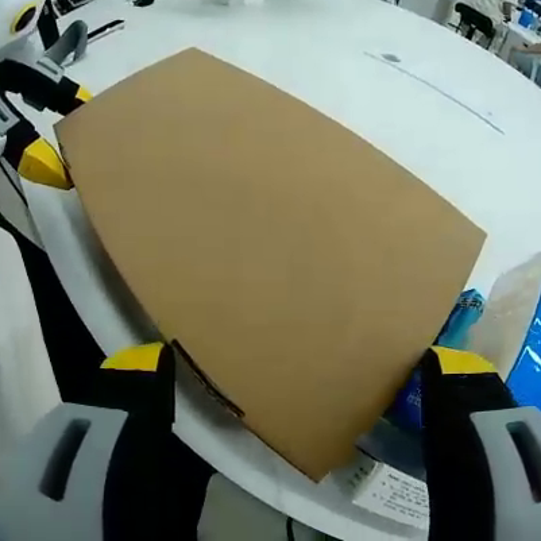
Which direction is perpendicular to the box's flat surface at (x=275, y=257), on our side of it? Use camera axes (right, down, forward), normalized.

[-0.04, -0.38, -0.92]

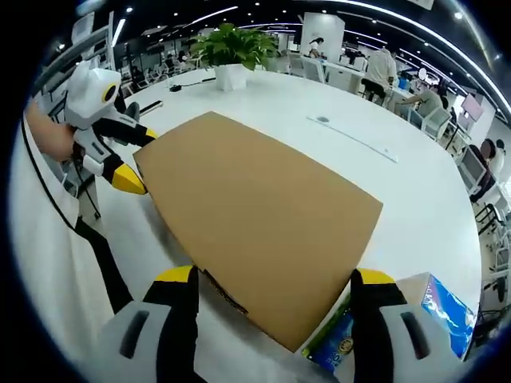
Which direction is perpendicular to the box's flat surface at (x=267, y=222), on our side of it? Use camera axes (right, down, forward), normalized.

[-0.04, -0.63, -0.78]

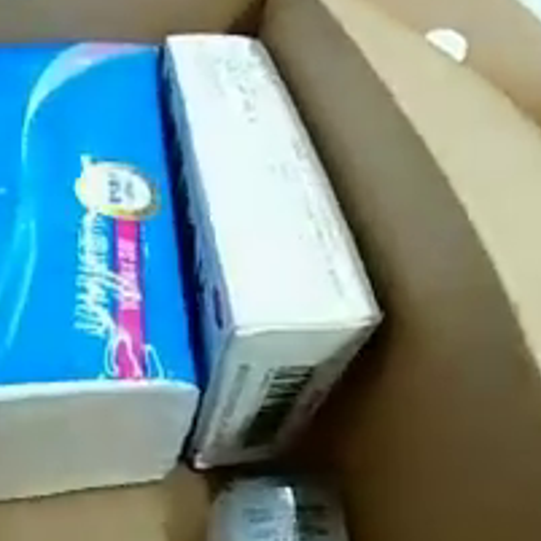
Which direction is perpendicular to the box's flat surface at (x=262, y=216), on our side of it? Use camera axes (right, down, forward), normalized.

[0.20, -0.65, -0.73]

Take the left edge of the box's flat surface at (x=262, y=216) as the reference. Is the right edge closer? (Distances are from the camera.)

no

